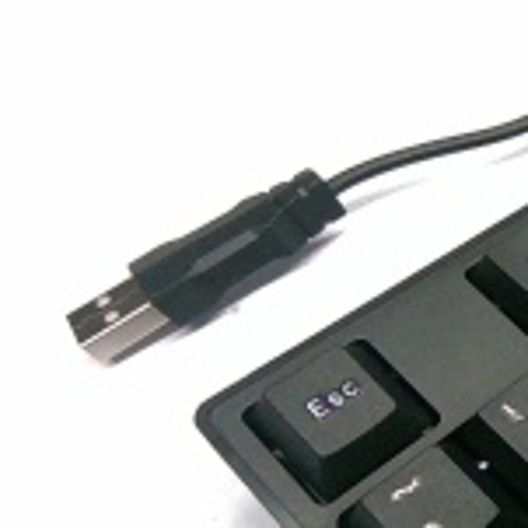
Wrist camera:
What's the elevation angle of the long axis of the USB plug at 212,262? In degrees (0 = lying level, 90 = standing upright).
7°
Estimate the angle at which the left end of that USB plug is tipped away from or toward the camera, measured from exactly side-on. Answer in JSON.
{"direction": "toward", "degrees": 1}
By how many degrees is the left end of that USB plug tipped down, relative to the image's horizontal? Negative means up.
33
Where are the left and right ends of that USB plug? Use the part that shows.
84,345 and 325,188
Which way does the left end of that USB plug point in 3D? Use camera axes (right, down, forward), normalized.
(-0.78, 0.62, -0.05)
